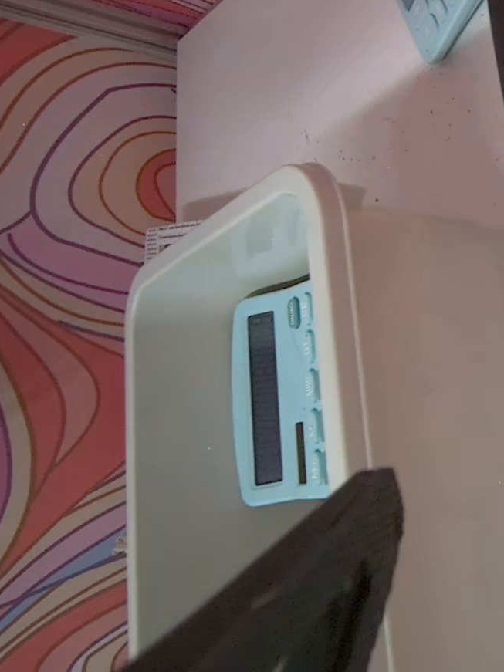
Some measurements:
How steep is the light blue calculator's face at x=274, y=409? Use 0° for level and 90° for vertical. 18°
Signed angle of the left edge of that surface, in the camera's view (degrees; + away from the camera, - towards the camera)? 48
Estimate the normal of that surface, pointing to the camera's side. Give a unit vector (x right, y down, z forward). [-0.77, 0.04, -0.64]
